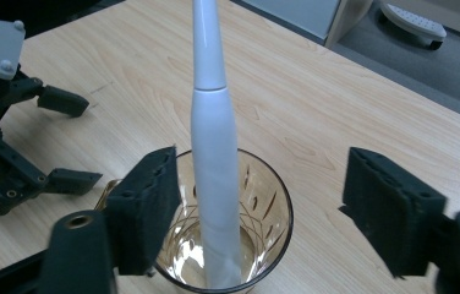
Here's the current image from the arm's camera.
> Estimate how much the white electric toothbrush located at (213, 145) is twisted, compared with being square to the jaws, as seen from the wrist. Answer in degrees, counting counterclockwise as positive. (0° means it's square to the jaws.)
3
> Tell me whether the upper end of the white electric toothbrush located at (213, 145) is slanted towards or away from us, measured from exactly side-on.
Towards.
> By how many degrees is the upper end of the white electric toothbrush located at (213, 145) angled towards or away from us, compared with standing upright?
Away by 34°.
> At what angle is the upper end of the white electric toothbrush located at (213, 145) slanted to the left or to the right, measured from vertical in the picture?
Left by 5°.
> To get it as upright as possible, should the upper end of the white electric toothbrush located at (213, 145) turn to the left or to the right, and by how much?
Turn it right by 7°.
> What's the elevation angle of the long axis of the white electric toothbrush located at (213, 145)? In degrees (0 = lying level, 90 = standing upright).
56°.
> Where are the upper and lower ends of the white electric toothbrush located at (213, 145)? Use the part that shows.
(201, 0) and (226, 288)
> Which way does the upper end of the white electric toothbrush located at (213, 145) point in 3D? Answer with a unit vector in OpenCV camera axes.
x=-0.06, y=-0.93, z=-0.37
